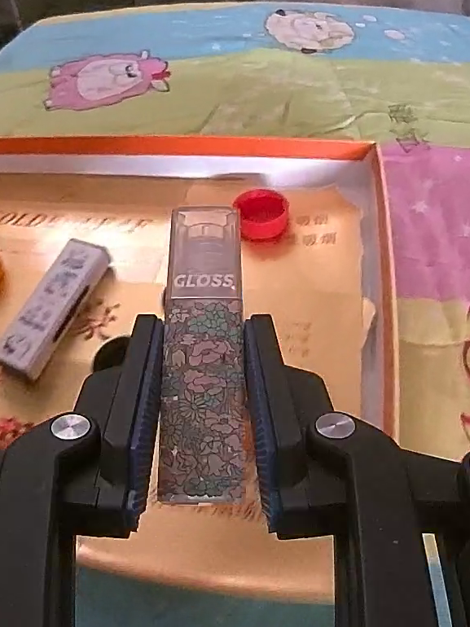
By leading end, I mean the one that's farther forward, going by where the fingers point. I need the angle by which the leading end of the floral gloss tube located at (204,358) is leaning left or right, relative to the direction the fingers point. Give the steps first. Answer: Ends: upper (201,206); lower (208,508)
Axis, lower to upper (right, down, forward): [-0.05, -0.88, 0.47]
Fingers: [-0.05, -0.47, 0.88]
Result: 2° left
